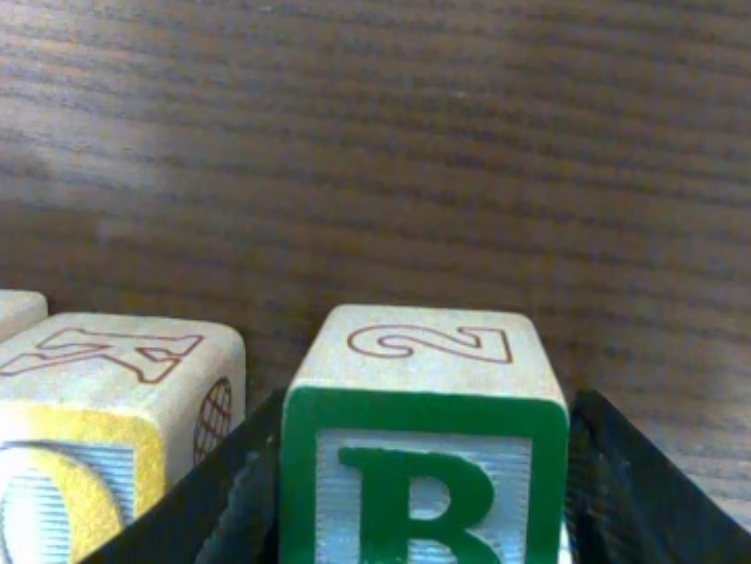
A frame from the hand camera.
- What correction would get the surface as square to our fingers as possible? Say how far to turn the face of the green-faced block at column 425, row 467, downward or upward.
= Turn it 20 degrees down.
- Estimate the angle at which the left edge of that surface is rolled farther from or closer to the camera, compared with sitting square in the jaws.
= 1 degree farther.
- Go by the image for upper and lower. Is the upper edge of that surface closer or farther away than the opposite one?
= Closer.
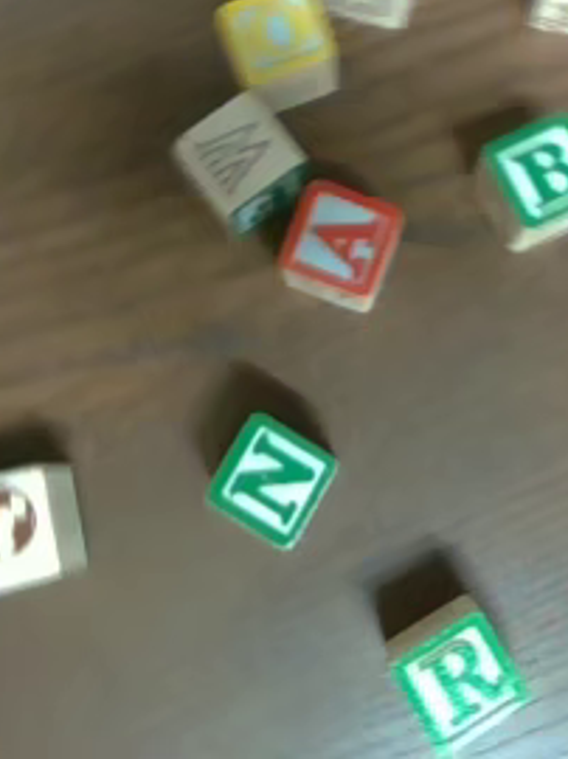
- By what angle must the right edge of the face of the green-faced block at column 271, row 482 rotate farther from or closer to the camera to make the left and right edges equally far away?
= Turn it 5 degrees farther from the camera.
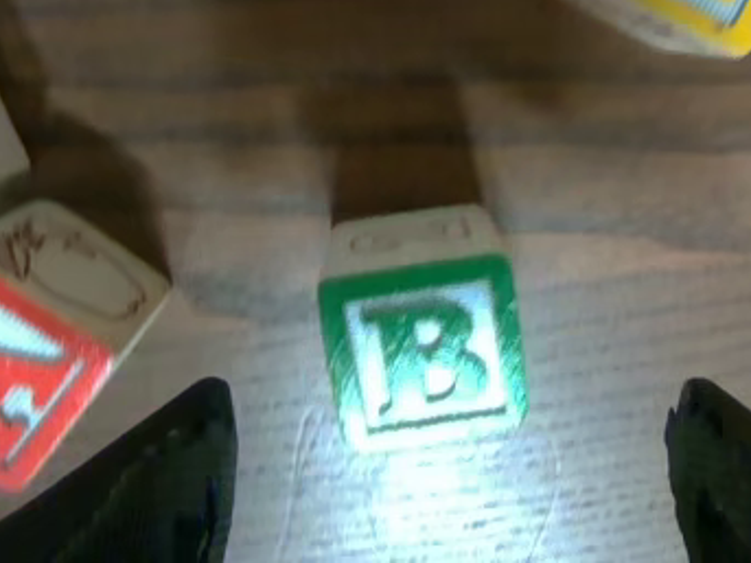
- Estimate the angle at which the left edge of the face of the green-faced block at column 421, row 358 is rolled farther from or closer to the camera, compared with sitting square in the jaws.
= 5 degrees closer.
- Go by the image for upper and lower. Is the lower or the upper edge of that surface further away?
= Lower.
